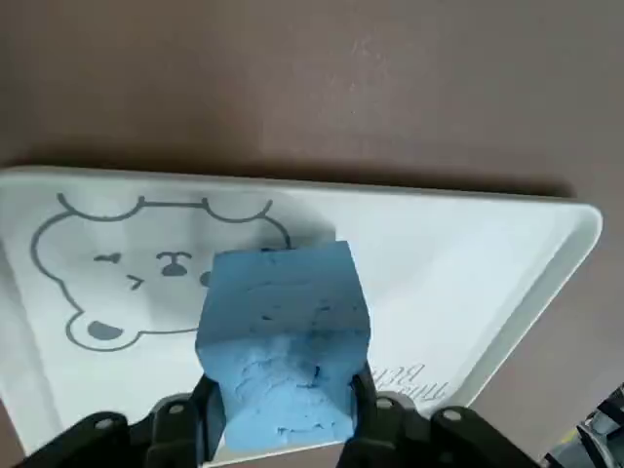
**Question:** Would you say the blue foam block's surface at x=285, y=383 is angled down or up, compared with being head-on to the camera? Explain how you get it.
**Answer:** Normal (right, down, forward): x=0.06, y=0.37, z=-0.93
Result: Down

